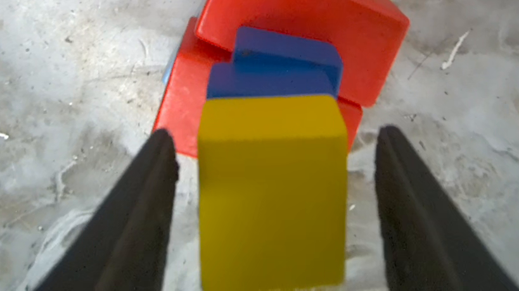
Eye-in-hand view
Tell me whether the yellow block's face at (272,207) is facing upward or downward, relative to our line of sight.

downward

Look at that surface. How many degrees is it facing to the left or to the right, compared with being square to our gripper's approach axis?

3 deg to the right

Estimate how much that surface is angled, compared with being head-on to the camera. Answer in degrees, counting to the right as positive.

4

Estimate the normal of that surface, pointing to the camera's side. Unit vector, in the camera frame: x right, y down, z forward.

[0.03, 0.51, -0.86]

